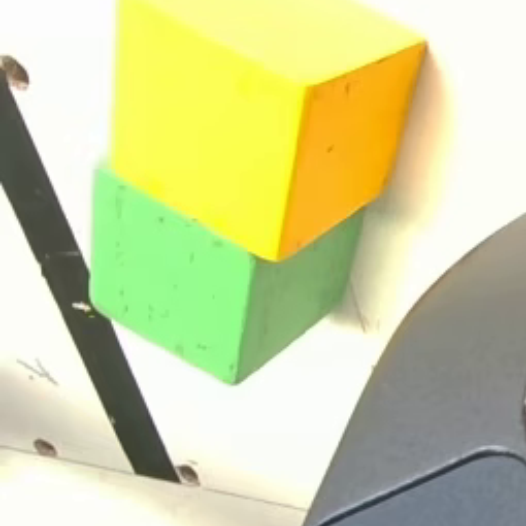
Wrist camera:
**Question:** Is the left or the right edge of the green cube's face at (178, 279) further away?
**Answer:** The left edge.

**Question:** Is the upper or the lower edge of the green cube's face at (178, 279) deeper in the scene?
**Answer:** The lower edge.

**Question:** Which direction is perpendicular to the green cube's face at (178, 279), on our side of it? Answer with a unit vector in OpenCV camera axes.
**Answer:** x=-0.62, y=0.43, z=-0.65

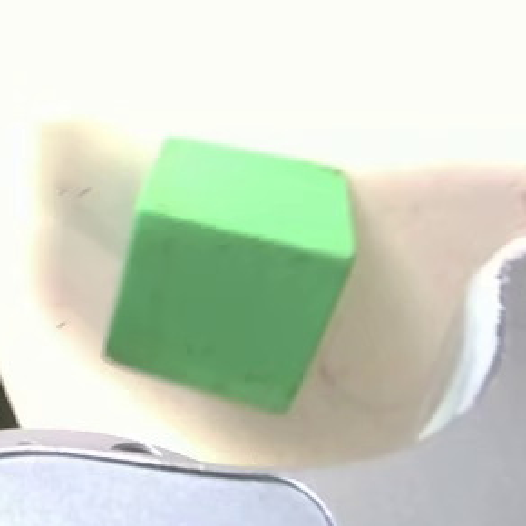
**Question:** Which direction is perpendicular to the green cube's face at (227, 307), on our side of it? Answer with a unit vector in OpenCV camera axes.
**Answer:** x=-0.05, y=0.48, z=-0.87

